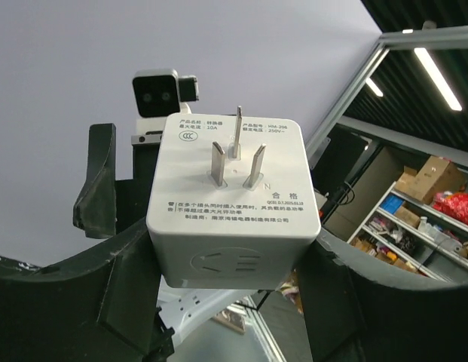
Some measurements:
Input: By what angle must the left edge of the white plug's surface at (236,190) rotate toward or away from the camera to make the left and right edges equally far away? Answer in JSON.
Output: {"turn": "away", "degrees": 7}
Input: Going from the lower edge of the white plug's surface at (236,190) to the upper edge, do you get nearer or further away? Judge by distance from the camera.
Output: further away
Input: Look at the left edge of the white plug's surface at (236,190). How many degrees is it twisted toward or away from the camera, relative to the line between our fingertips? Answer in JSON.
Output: {"direction": "toward", "degrees": 5}
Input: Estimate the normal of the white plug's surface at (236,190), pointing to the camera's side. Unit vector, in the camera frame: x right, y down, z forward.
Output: x=0.09, y=-0.57, z=-0.82
